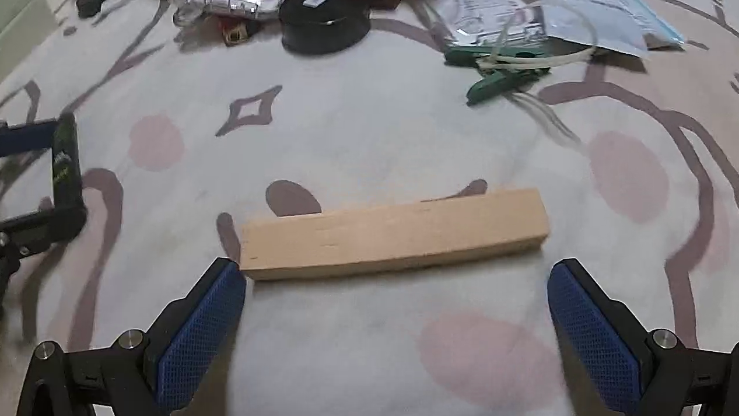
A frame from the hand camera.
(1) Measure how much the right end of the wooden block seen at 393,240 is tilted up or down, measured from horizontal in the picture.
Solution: 7 deg up
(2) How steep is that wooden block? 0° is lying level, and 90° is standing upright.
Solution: 0 deg
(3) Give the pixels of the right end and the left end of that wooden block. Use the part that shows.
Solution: 547,216 and 239,253
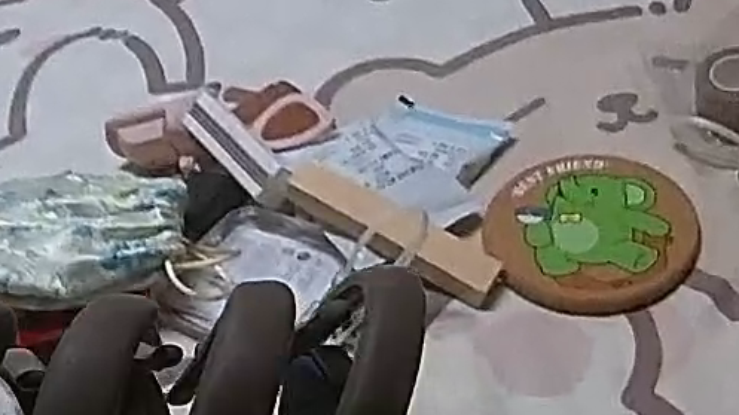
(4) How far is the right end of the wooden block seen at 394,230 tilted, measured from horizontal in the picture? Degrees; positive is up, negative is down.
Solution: -28
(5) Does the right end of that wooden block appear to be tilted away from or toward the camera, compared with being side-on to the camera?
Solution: toward
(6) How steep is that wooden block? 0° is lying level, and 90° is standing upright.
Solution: 16 deg
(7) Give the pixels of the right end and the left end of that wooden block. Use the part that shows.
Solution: 497,286 and 289,174
